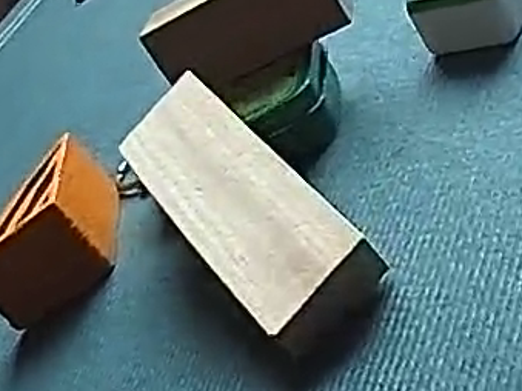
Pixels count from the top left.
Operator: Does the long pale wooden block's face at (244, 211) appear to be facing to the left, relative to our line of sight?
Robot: yes
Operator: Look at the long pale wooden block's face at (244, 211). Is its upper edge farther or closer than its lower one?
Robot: farther
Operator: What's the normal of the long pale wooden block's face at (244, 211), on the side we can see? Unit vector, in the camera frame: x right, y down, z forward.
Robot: x=-0.53, y=-0.49, z=-0.69
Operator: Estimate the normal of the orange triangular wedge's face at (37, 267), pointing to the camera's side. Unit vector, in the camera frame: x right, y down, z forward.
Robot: x=0.09, y=0.51, z=-0.86
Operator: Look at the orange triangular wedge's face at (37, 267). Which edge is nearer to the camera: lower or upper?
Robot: upper
